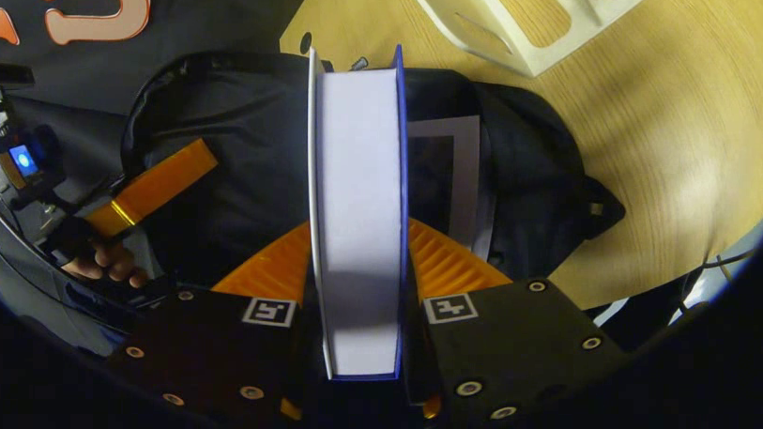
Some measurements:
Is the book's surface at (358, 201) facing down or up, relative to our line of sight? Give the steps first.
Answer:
Normal (right, down, forward): (0.06, 0.21, -0.98)
Result: Down
